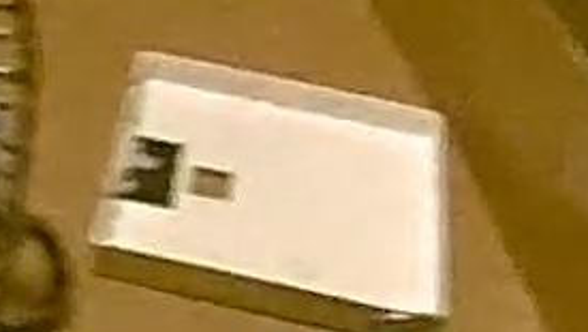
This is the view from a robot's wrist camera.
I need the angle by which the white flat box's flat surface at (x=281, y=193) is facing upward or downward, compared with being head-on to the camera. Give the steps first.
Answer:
Normal (right, down, forward): (0.17, -0.79, -0.58)
Result: Up by 53 deg
